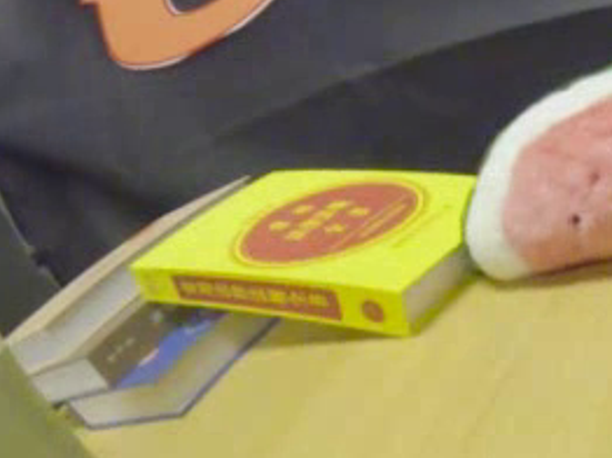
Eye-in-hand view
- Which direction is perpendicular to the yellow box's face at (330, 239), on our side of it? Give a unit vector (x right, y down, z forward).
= [-0.21, -0.86, -0.46]
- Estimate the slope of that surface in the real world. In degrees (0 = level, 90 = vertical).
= 22°
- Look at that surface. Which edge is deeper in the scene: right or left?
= the left edge
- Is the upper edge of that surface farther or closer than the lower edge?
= farther
